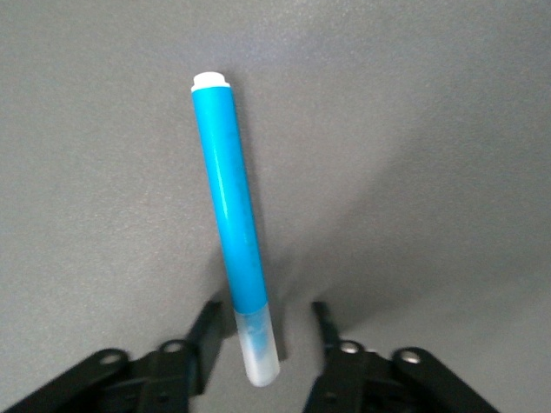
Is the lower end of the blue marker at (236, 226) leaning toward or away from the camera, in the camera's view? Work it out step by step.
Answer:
Ends: lower (266, 384); upper (206, 72)
Axis, upper to lower (right, down, forward): x=0.16, y=0.97, z=0.19
Result: away
